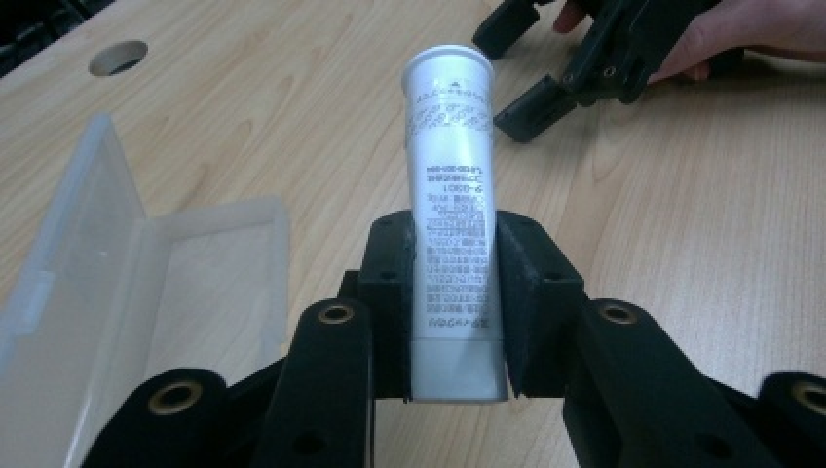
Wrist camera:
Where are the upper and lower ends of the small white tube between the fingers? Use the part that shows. (444, 45) and (463, 400)
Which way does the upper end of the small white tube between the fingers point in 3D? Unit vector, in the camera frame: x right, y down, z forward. x=-0.01, y=-0.93, z=0.37
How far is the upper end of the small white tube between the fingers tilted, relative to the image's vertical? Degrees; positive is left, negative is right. 3
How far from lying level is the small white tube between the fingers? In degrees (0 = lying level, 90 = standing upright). 12°
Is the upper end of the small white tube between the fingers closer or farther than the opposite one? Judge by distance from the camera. farther
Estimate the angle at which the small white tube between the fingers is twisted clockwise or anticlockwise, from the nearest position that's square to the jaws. 1° anticlockwise
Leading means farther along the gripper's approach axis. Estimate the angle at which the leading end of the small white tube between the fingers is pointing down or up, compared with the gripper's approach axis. 50° up
